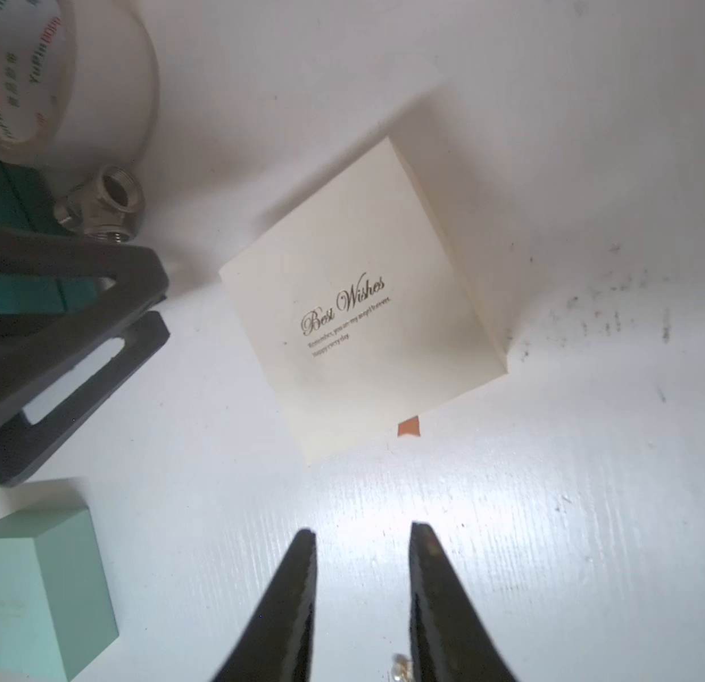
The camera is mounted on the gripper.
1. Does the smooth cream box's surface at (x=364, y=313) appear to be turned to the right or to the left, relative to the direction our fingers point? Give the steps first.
Normal (right, down, forward): [-0.31, 0.14, -0.94]
Fingers: [0.00, -0.45, 0.89]
Result: to the left
